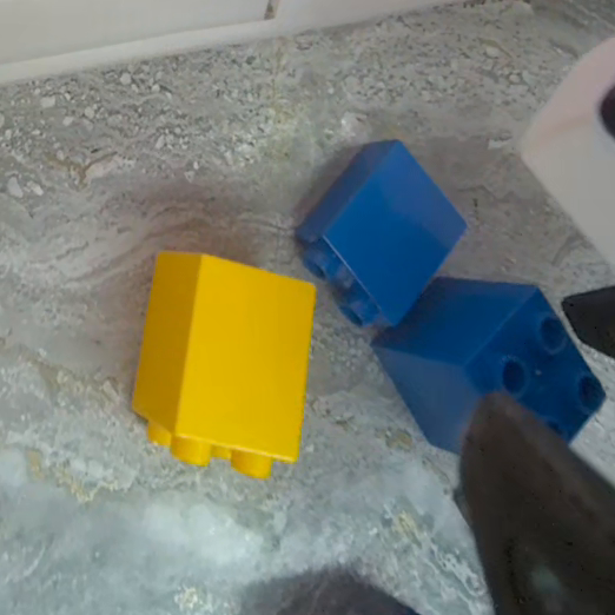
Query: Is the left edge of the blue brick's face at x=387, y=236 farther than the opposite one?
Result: Nope
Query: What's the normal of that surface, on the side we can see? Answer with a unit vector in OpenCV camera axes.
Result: (0.51, 0.06, -0.86)
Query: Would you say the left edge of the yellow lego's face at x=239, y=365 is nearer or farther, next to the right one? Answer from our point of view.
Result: Nearer
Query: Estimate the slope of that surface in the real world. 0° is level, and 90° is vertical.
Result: 1 deg
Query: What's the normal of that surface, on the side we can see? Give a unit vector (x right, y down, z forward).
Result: (0.50, 0.05, -0.86)
